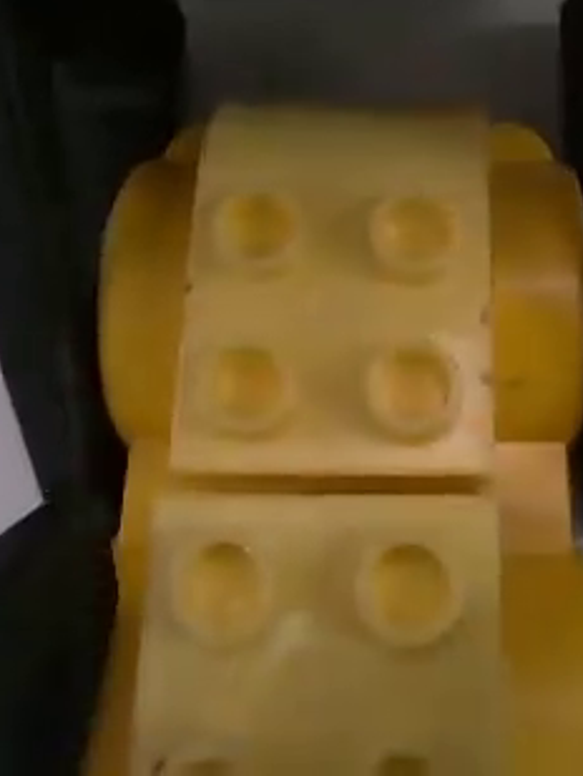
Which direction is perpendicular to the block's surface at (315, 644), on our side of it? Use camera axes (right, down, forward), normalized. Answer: x=-0.12, y=-0.24, z=-0.96
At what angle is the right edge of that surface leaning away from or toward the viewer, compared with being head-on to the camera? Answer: 6° toward the viewer
